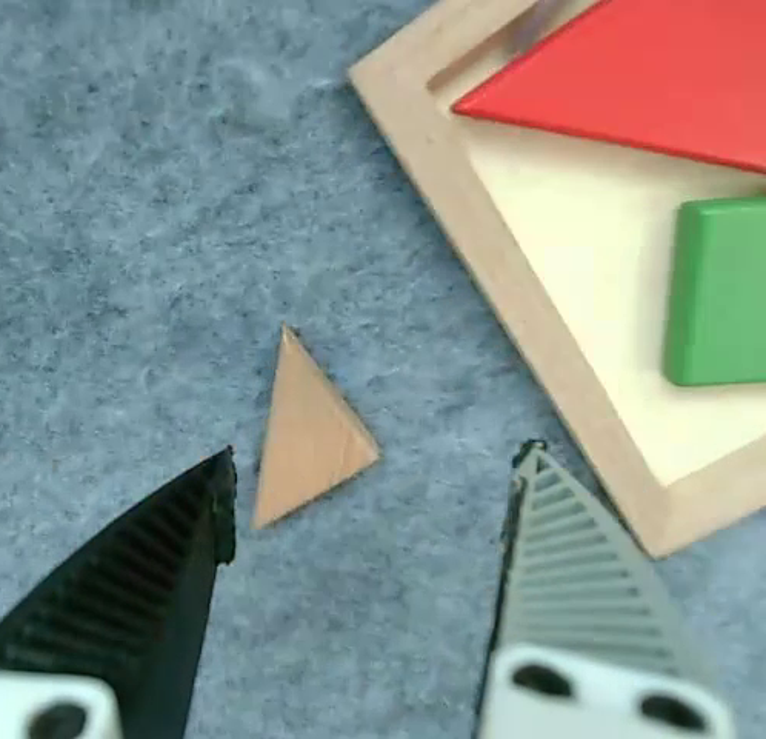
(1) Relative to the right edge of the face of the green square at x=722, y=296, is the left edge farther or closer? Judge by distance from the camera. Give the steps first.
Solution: Normal (right, down, forward): x=0.11, y=0.35, z=-0.93
Result: closer
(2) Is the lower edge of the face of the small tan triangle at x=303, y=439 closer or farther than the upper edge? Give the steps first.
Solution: Normal (right, down, forward): x=0.10, y=0.35, z=-0.93
Result: farther
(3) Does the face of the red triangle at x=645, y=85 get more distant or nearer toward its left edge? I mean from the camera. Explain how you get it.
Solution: Normal (right, down, forward): x=0.10, y=0.33, z=-0.94
Result: nearer
